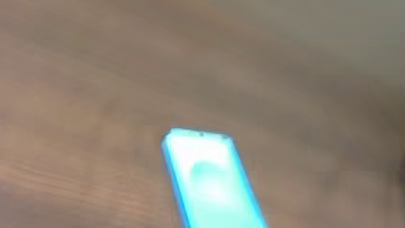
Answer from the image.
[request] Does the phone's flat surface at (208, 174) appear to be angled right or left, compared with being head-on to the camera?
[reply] Right
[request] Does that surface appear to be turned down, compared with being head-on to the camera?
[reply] No
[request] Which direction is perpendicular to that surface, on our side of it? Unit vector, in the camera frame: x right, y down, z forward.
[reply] [0.49, -0.64, -0.59]
